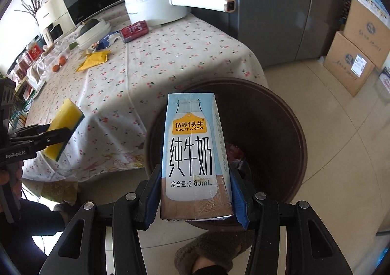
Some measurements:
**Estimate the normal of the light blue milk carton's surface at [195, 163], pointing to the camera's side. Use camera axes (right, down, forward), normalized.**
x=0.00, y=-0.56, z=-0.83

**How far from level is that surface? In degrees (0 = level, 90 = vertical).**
11 degrees

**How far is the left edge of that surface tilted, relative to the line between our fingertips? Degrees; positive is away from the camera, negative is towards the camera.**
0

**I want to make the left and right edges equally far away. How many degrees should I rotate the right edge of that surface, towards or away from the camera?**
0 degrees

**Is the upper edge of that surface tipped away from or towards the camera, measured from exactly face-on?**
away

